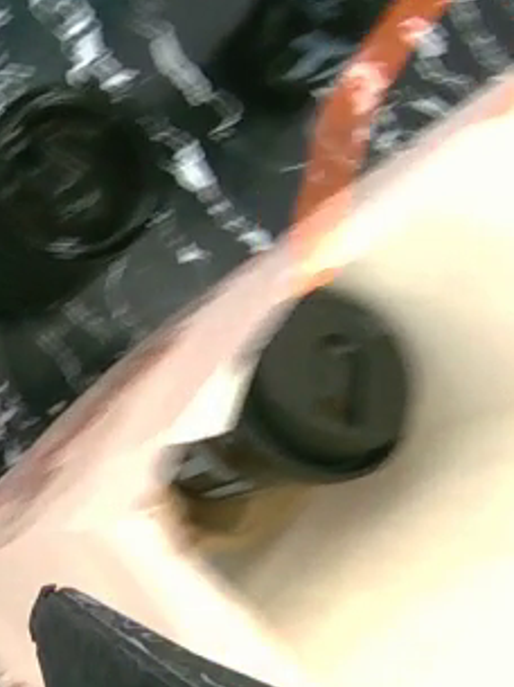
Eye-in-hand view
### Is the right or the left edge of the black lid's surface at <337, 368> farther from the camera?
right

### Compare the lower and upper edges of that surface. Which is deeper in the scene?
upper

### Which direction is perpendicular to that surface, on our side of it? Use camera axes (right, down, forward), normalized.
(0.60, -0.33, -0.73)

